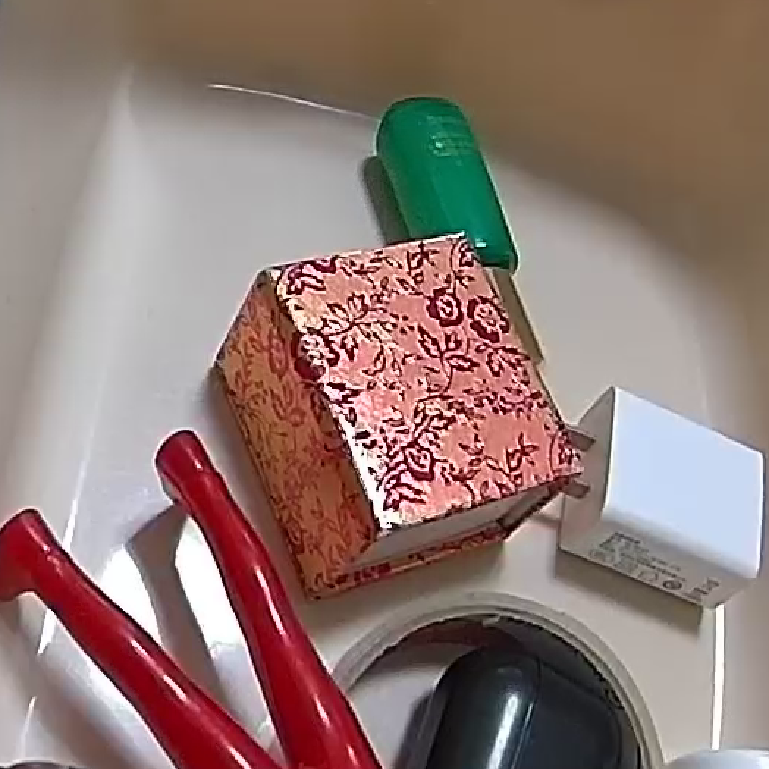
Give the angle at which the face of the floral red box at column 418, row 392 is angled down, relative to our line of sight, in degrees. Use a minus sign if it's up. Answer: -31
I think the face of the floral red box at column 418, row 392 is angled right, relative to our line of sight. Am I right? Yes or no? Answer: yes
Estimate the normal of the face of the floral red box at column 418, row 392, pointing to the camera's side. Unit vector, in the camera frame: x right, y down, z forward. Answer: x=0.34, y=-0.48, z=-0.81
